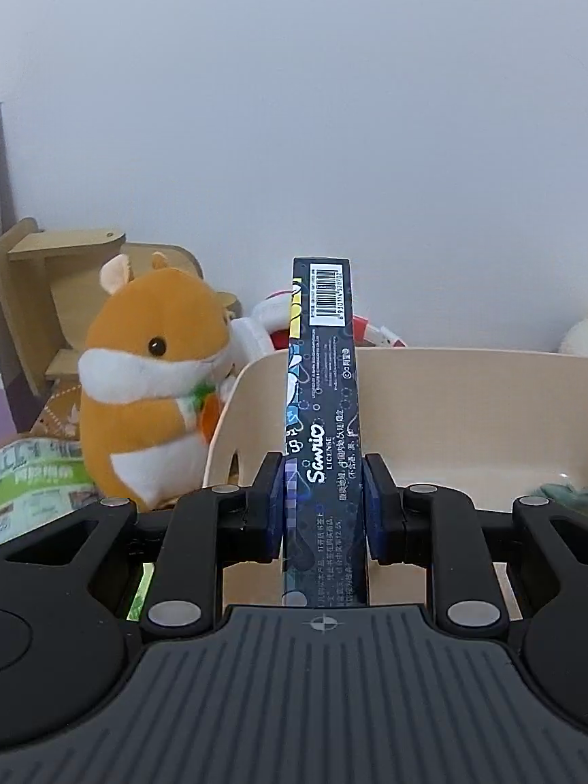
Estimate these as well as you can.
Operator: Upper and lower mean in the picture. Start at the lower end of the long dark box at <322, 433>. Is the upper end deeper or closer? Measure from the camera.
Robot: Deeper
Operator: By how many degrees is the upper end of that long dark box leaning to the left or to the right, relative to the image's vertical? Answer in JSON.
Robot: {"direction": "left", "degrees": 1}
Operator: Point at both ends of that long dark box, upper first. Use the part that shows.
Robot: <320, 258> and <324, 608>
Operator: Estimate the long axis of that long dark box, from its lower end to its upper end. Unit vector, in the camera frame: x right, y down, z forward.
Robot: (0.03, -0.80, 0.59)
